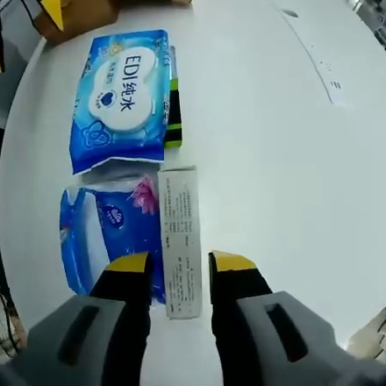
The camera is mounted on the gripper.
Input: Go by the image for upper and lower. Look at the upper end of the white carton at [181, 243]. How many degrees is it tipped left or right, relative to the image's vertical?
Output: 4 deg left
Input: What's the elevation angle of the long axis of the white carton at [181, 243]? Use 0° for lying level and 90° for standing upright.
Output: 0 deg
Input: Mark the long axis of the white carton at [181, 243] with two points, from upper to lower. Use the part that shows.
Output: [176, 168] and [186, 317]
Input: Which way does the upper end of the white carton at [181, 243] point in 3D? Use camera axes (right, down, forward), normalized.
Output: (-0.07, -1.00, 0.06)
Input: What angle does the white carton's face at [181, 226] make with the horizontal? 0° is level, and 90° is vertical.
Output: 3 deg
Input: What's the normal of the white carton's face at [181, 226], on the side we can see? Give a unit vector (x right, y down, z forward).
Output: (0.07, -0.07, -0.99)
